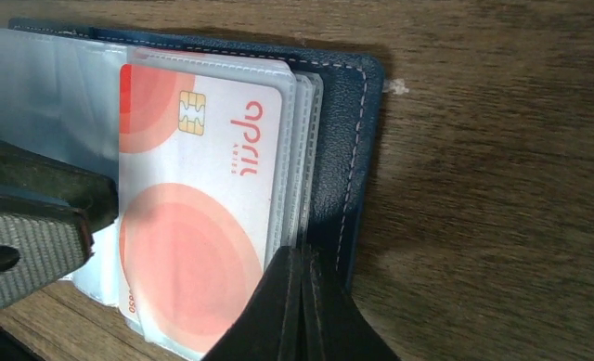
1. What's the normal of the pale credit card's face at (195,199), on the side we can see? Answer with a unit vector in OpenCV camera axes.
[-0.43, 0.24, -0.87]
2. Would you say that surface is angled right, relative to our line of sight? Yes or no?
No.
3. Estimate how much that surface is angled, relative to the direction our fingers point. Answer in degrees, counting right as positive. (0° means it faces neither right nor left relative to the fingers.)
-26
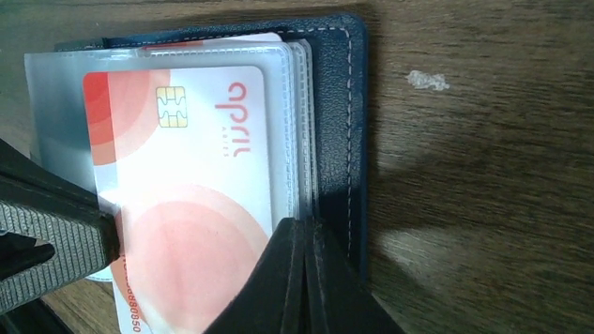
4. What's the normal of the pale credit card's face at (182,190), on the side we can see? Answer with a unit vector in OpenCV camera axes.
[-0.33, 0.34, -0.88]
